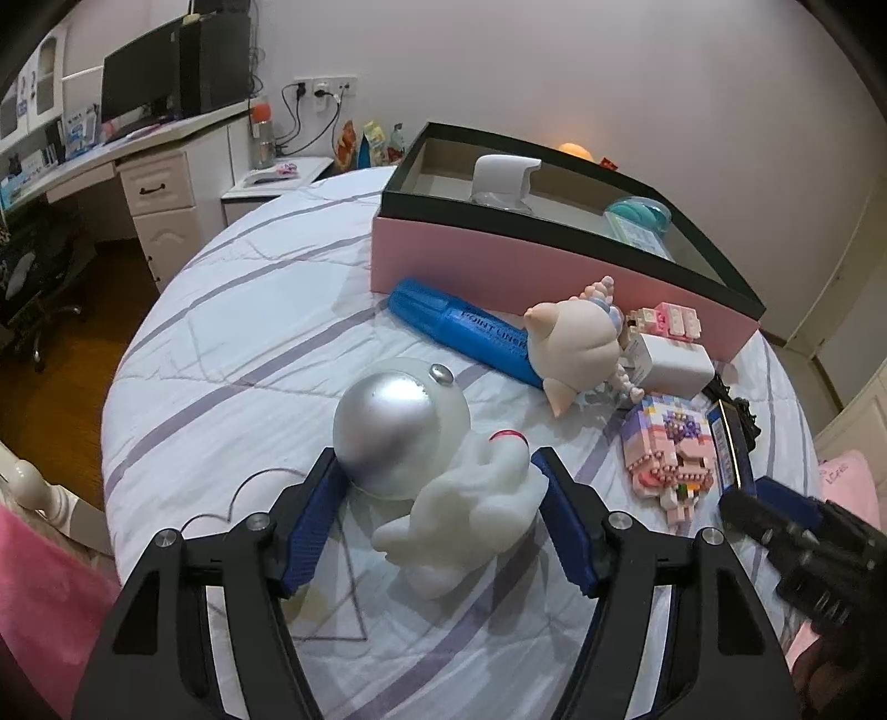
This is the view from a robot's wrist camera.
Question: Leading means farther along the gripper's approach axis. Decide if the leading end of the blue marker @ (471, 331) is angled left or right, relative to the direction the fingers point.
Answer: Left.

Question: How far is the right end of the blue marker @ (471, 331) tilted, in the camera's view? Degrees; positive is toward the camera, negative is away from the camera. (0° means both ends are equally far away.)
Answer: 9

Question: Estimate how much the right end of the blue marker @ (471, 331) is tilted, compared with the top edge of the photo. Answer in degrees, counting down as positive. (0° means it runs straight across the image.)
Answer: 29

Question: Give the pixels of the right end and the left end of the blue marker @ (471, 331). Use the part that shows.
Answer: (547, 376) and (393, 289)

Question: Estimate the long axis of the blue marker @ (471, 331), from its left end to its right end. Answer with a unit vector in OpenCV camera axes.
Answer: (0.85, 0.50, -0.18)

